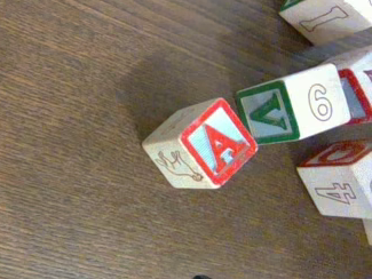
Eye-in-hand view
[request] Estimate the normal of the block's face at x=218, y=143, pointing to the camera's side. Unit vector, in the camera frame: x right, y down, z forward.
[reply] (0.57, -0.11, -0.82)
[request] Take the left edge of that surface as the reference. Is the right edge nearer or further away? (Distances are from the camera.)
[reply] further away
